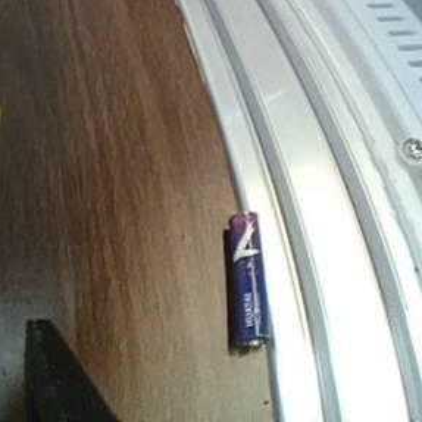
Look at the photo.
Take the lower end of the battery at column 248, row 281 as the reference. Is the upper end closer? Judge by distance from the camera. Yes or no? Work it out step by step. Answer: Ends: upper column 242, row 213; lower column 251, row 350
Axis, lower to upper (right, down, forward): [-0.08, -0.86, 0.51]
Result: No
